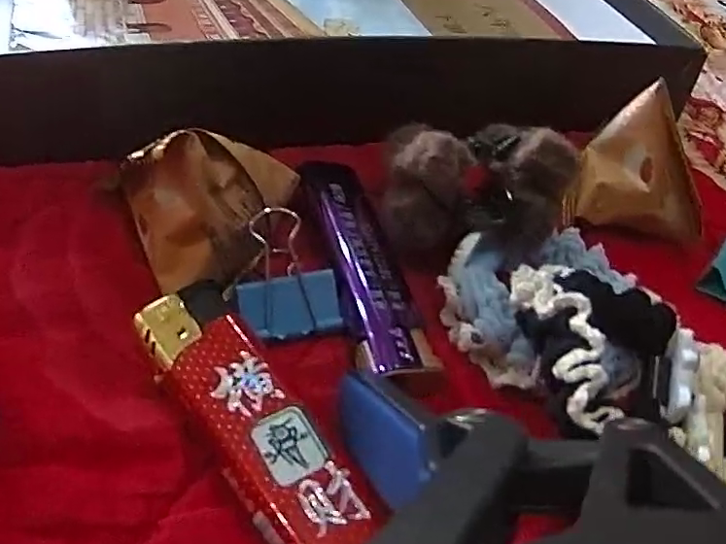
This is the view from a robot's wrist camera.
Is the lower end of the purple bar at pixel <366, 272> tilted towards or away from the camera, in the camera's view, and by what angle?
Towards by 41 deg.

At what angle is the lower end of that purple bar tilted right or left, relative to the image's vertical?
Right by 21 deg.

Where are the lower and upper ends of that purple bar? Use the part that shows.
<408, 387> and <321, 157>

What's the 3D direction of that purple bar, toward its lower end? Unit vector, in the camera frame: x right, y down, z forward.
[0.28, 0.72, -0.64]

